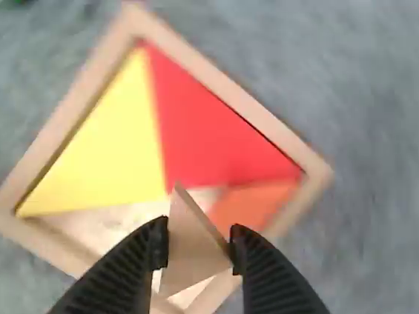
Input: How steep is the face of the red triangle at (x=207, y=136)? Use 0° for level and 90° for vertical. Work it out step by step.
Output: Normal (right, down, forward): x=0.10, y=0.18, z=-0.98
Up: x=0.11, y=0.14, z=-0.98
Result: 2 deg
